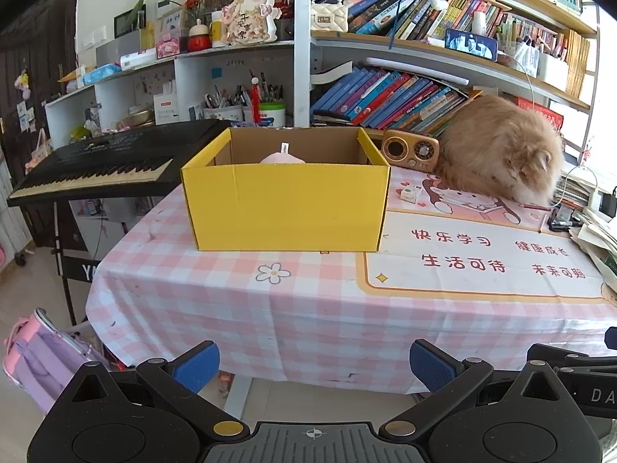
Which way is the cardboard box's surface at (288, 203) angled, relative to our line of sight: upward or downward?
downward

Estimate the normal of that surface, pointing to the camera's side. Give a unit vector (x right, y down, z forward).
(-0.01, 0.54, -0.84)

